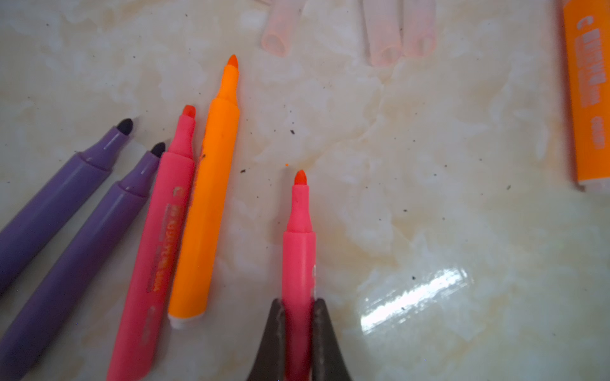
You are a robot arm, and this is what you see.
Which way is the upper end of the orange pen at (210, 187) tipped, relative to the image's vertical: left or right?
right

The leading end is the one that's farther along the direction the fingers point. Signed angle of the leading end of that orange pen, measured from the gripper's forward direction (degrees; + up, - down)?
54

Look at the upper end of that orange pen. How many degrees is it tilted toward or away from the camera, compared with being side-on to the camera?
away from the camera by 8°

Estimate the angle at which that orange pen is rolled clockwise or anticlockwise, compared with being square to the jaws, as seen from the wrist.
clockwise by 10°

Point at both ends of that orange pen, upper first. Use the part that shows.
(234, 55) and (183, 328)

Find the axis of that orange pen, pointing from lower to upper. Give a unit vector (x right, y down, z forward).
(0.12, -0.98, 0.16)

